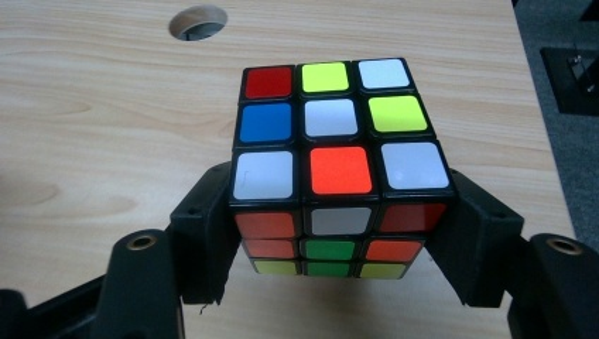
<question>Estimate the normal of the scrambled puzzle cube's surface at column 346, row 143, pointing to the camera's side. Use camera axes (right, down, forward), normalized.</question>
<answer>x=-0.05, y=-0.53, z=-0.85</answer>
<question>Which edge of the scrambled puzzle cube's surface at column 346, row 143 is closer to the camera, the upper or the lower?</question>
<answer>lower</answer>
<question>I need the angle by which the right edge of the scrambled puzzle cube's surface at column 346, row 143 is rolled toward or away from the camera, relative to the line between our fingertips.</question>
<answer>toward by 4°</answer>
